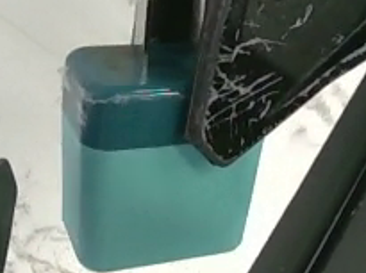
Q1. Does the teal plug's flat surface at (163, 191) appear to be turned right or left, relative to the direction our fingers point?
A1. right

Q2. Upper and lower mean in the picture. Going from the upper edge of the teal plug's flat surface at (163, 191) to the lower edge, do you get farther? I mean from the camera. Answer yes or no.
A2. yes

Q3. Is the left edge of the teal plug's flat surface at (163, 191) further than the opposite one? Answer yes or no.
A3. no

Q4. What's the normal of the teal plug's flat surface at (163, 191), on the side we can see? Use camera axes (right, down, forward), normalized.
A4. x=0.32, y=0.48, z=-0.82

